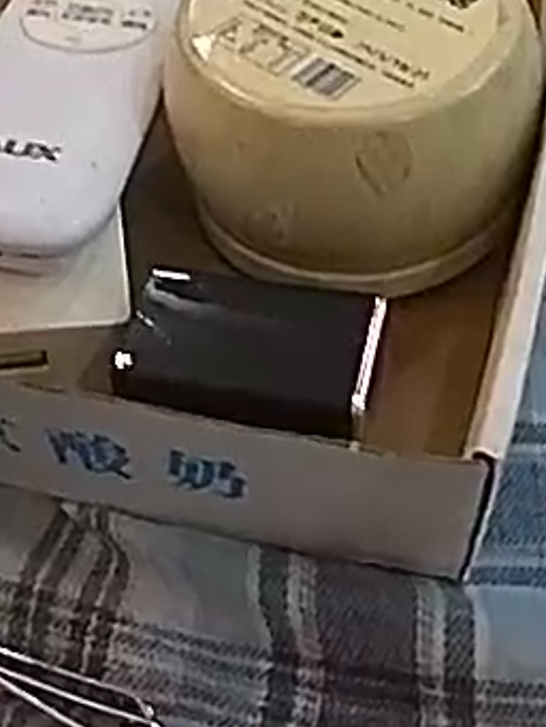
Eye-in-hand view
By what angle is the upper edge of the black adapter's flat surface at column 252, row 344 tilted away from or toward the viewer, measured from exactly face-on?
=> Away by 41°
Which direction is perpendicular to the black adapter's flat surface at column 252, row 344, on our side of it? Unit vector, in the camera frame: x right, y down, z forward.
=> x=-0.03, y=-0.64, z=-0.77
